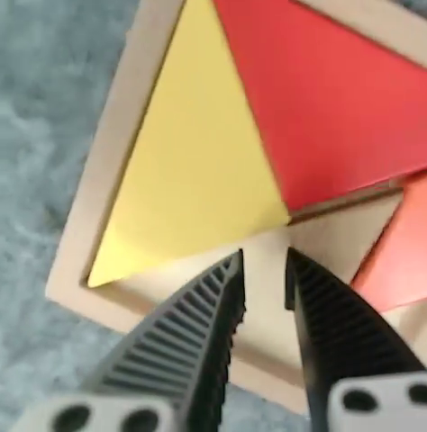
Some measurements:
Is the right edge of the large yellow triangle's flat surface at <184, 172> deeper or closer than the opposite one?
closer
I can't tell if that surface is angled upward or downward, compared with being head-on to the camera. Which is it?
downward
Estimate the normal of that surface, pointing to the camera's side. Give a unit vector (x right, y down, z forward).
[-0.24, 0.36, -0.90]
